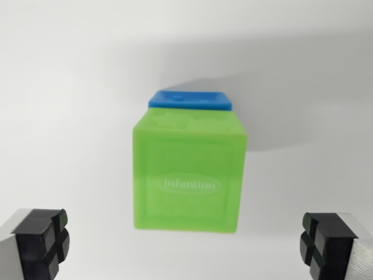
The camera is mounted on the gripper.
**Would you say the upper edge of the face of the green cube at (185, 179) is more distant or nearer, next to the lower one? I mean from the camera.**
Nearer

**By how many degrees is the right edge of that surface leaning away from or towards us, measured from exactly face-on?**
2 degrees towards us

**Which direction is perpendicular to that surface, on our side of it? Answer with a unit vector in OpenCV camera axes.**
x=-0.03, y=0.28, z=-0.96

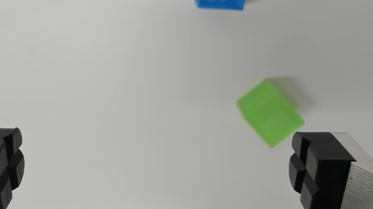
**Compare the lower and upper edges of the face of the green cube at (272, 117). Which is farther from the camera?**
The lower edge

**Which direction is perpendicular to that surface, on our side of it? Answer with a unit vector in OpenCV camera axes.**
x=-0.06, y=0.37, z=-0.93

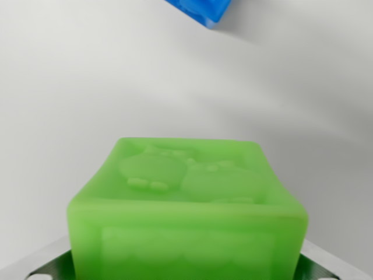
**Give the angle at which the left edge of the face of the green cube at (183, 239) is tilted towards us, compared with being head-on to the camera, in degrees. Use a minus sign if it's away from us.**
-2

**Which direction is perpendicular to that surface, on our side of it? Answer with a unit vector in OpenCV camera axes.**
x=-0.01, y=0.42, z=-0.91

